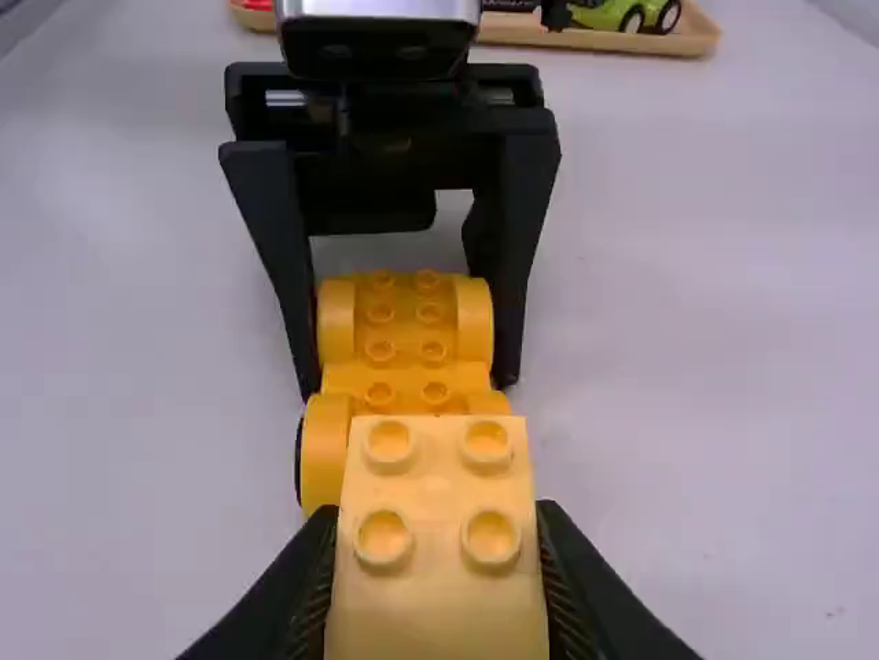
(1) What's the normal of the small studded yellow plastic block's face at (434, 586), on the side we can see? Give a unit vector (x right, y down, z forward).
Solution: (0.04, -0.54, -0.84)
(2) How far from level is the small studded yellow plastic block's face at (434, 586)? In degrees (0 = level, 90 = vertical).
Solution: 10°
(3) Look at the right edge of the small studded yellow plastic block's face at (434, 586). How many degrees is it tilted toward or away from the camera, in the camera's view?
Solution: 2° away from the camera
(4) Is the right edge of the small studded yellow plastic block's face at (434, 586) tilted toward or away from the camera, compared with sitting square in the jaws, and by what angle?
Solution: 3° away from the camera
